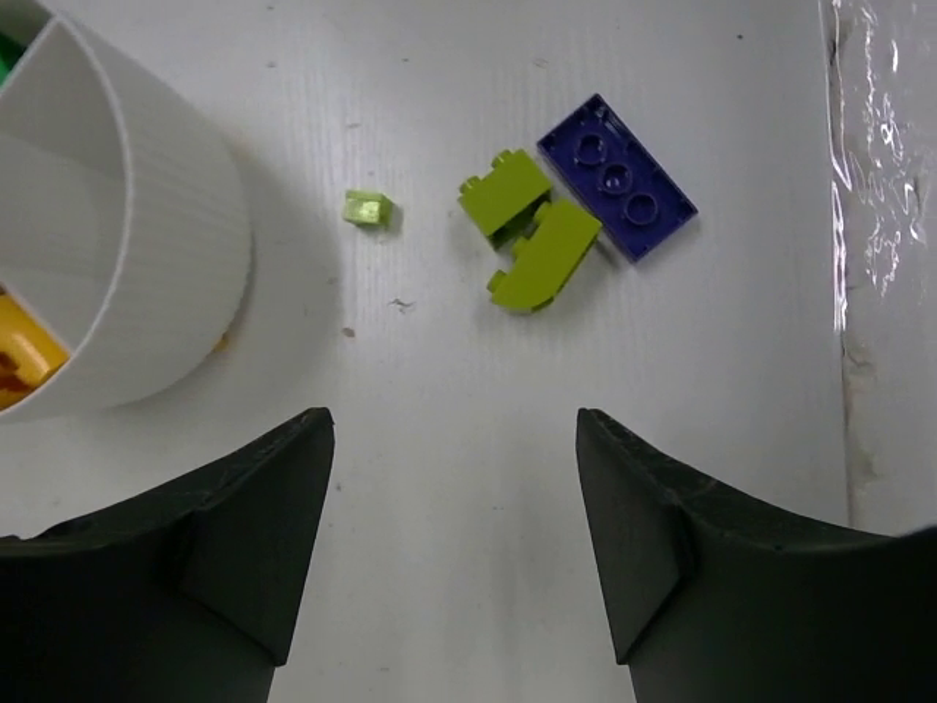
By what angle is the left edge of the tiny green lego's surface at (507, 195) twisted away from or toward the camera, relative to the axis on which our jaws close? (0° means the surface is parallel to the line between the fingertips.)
Away by 9°.
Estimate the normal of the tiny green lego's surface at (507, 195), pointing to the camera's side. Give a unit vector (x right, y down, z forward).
[-0.16, 0.00, -0.99]
